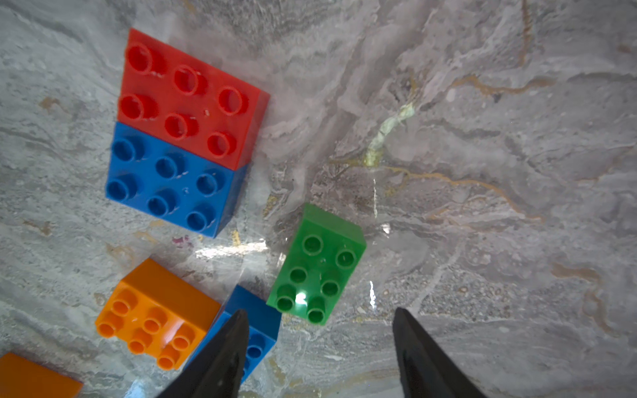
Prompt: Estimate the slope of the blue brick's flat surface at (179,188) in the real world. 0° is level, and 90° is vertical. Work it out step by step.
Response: Normal (right, down, forward): [-0.05, 0.31, -0.95]
Up: [0.00, 0.32, -0.95]
Result: 3 degrees.

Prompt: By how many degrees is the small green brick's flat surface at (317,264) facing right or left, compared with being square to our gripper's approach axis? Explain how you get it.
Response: Normal (right, down, forward): [0.02, 0.33, -0.94]
Fingers: [0.01, -0.46, 0.89]
Result: 2 degrees right.

